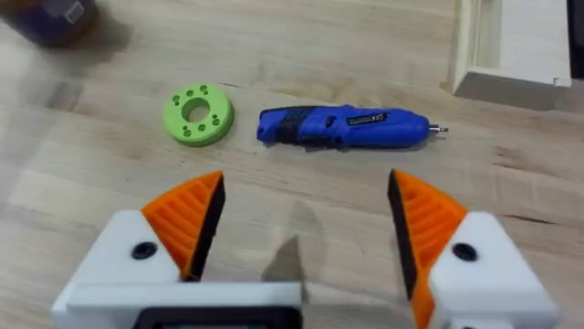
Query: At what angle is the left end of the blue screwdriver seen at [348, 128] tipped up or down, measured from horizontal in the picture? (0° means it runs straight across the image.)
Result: 3° up
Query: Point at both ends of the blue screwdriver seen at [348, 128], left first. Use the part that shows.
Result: [257, 123] and [447, 132]
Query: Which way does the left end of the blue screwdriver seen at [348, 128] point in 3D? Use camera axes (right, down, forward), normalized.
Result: [-0.99, -0.06, 0.15]
